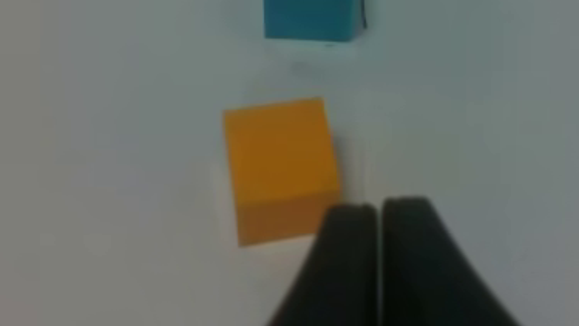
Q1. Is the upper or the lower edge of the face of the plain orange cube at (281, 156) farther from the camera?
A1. Upper

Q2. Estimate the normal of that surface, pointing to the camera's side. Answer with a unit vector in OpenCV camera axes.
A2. [0.06, -0.45, -0.89]

